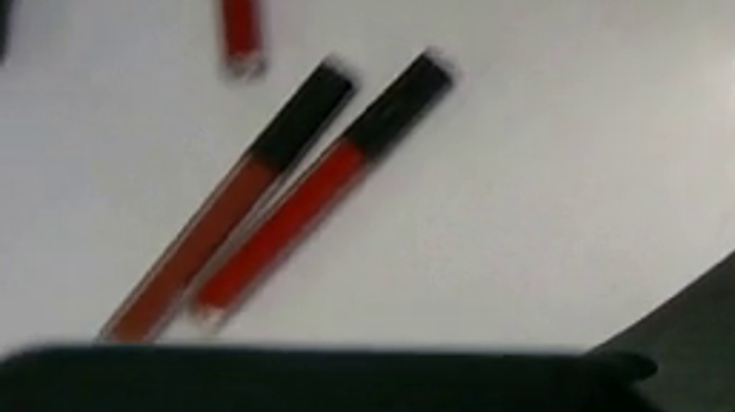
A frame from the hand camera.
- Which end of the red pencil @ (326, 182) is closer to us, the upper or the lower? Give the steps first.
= Ends: lower (196, 315); upper (443, 62)
Axis, upper to lower (right, down, forward): x=-0.65, y=0.74, z=0.16
Result: upper
